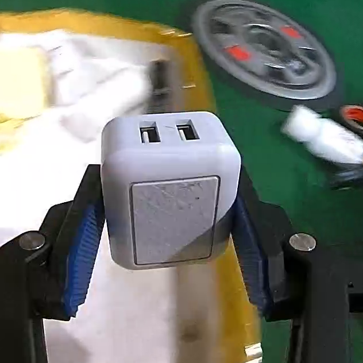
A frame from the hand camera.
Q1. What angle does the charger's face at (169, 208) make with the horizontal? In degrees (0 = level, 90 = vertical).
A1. 65°

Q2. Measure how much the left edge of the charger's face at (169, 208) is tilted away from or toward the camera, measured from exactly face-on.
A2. toward by 9°

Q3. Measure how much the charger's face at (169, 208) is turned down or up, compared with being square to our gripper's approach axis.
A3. down by 3°

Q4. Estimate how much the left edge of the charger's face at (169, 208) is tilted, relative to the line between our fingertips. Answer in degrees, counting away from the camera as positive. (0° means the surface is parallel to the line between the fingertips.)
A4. -6

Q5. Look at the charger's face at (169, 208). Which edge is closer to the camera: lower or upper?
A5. upper

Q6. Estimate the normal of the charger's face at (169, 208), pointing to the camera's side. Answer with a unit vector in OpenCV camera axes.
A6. (0.15, 0.57, -0.81)

